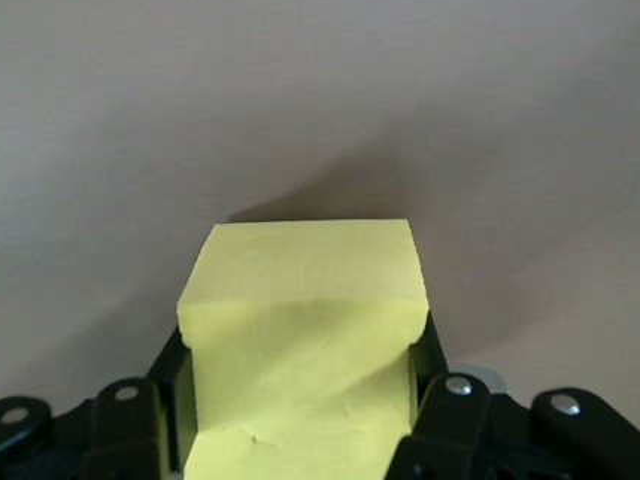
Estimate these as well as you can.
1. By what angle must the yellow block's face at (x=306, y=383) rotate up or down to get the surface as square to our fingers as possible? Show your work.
Normal (right, down, forward): (-0.04, 0.29, -0.96)
Fingers: (0.03, -0.31, 0.95)
Result: turn it down by 1 degree
